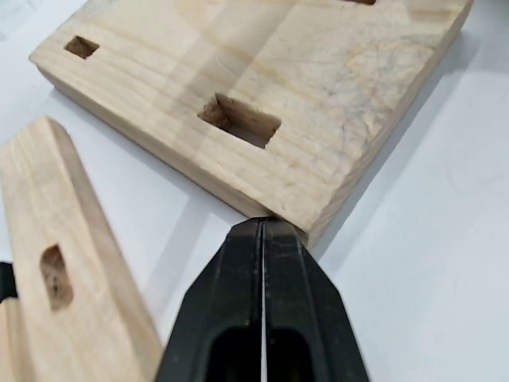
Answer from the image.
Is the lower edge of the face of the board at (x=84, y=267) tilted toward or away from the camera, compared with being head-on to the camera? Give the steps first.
Normal (right, down, forward): (-0.22, -0.46, -0.86)
Result: Toward.

